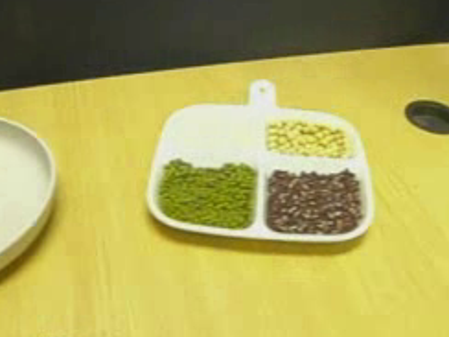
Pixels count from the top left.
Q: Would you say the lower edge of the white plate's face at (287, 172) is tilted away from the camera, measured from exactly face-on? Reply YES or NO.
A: NO
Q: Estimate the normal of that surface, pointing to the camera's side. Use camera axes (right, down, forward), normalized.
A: (0.03, -0.76, -0.65)
